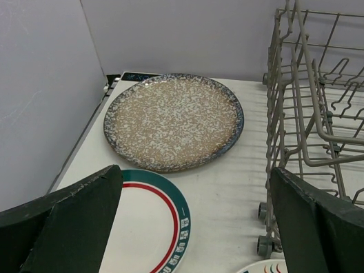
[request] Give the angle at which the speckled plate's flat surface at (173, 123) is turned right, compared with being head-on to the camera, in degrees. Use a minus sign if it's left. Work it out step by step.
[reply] Normal (right, down, forward): x=-0.06, y=-0.68, z=-0.73
Result: -7
